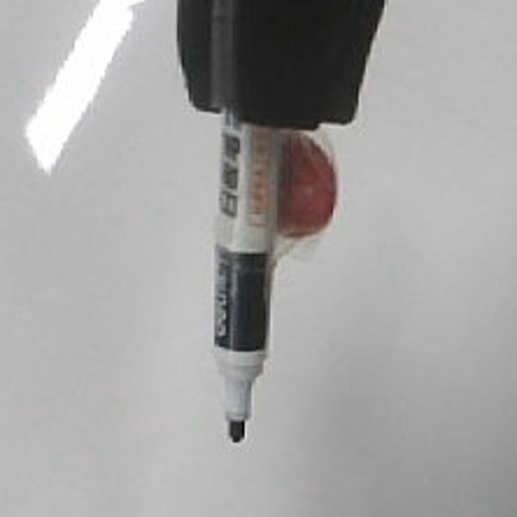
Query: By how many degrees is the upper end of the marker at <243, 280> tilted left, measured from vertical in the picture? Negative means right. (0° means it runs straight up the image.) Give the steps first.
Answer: Ends: upper <250, 114>; lower <235, 441>
Result: -3
